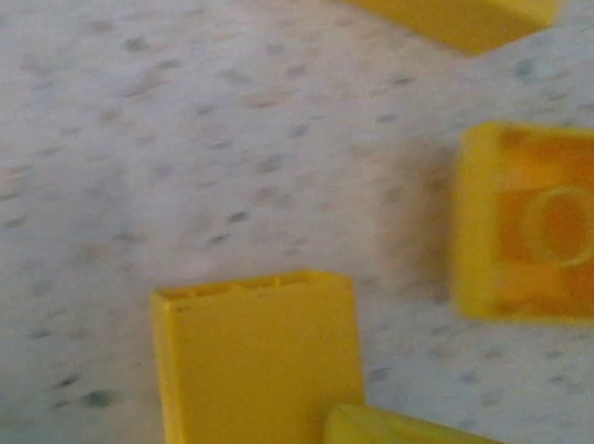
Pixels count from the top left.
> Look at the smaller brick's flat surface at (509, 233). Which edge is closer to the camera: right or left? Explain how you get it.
Normal (right, down, forward): x=0.39, y=0.02, z=-0.92
Result: left
